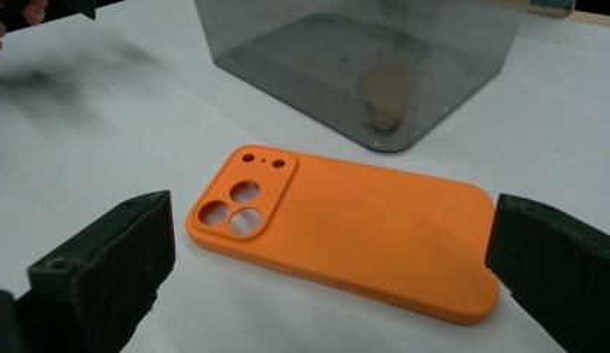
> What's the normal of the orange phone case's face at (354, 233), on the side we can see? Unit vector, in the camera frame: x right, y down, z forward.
(-0.05, -0.67, -0.74)
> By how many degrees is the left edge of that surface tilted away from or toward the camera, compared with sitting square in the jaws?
away by 5°
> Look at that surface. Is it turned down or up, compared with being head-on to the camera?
up
